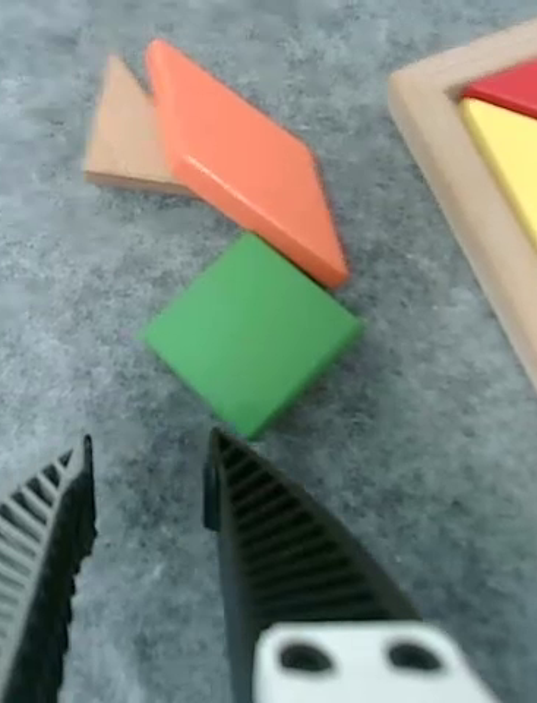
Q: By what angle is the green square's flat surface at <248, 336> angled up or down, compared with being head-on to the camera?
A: Up by 13°.
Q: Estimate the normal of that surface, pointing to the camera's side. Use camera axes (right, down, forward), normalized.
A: x=0.03, y=-0.20, z=-0.98
